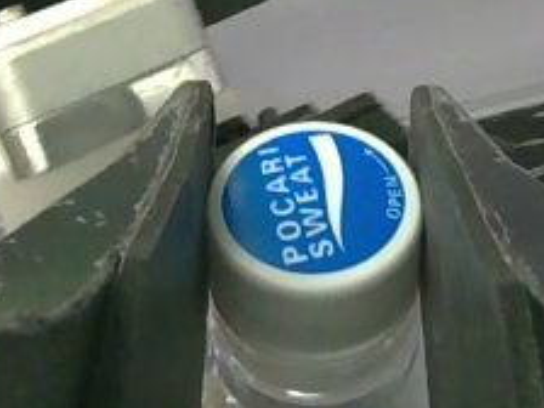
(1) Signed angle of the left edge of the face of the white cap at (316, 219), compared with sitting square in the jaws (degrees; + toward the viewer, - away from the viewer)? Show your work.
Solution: Normal (right, down, forward): (-0.06, -0.53, -0.85)
Line between the fingertips: (1.00, 0.00, -0.06)
Result: 0
